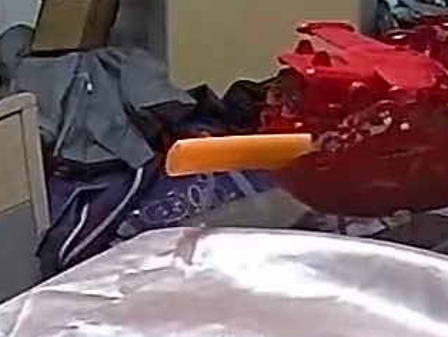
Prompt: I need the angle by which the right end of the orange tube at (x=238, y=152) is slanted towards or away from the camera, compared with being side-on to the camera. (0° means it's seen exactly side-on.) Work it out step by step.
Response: Ends: right (x=312, y=148); left (x=165, y=159)
Axis, left to right (right, down, forward): [0.93, -0.01, 0.38]
Result: 23° away.

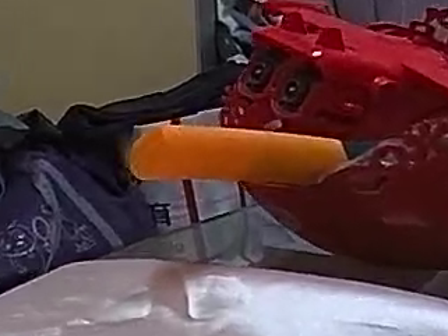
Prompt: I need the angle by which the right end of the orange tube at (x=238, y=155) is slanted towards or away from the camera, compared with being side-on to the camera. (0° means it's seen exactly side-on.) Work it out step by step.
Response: Ends: right (x=348, y=167); left (x=128, y=151)
Axis, left to right (right, down, forward): [0.85, 0.07, 0.52]
Result: 33° away.

